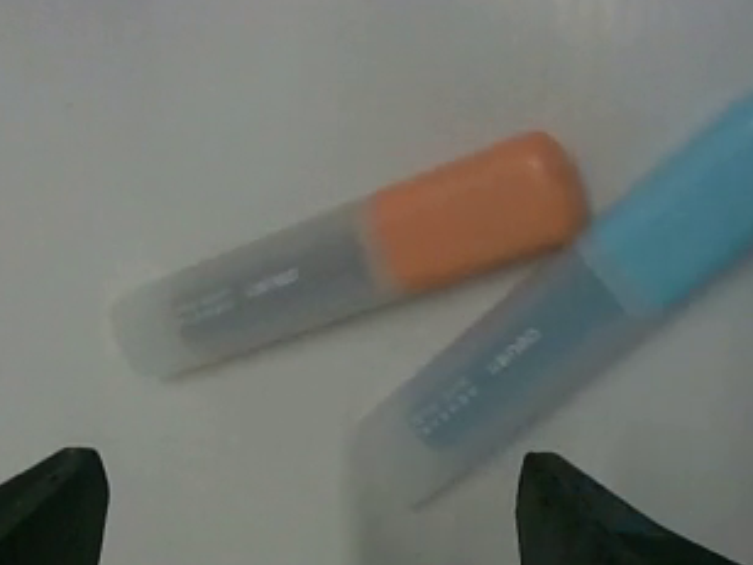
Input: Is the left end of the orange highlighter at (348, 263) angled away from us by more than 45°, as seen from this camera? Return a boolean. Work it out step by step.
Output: Ends: left (122, 350); right (580, 175)
Axis, right to left (right, down, forward): (-0.82, 0.29, 0.49)
Result: False
